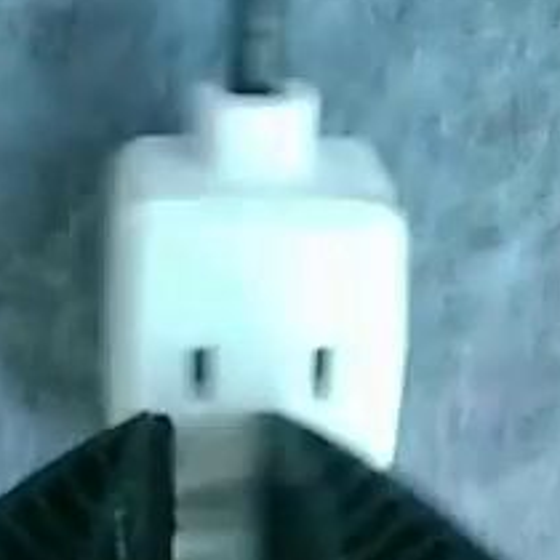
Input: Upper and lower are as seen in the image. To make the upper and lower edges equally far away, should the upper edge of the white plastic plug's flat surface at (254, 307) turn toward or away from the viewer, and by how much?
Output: turn it 24° away from the viewer
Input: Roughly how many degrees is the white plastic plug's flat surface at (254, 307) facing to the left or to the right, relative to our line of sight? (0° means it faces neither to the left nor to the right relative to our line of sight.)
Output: 0°
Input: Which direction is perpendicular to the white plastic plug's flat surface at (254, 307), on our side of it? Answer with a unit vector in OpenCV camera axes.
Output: x=0.02, y=0.39, z=-0.92
